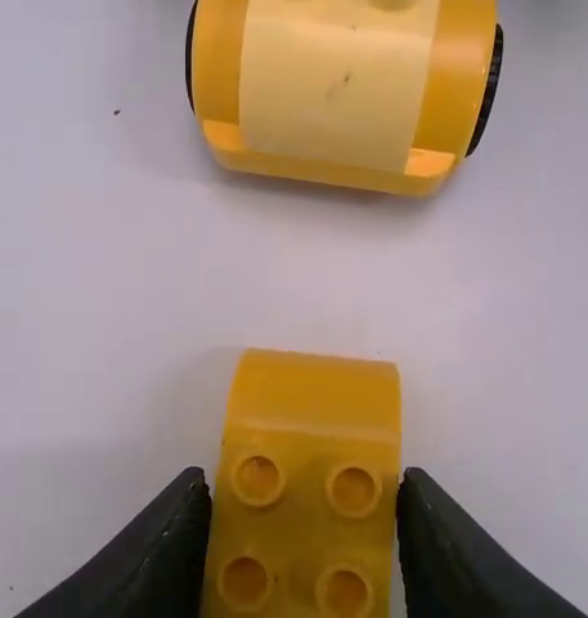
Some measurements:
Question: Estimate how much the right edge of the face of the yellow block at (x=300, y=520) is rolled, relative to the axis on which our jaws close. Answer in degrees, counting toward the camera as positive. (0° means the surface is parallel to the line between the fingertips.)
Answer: 1

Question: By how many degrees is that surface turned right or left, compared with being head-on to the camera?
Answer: 1 deg left.

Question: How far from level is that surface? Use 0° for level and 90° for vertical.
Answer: 3 deg.

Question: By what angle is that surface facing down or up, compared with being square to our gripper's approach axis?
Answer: 39 deg up.

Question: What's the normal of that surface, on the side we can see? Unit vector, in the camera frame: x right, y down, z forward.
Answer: x=-0.03, y=-0.24, z=-0.97

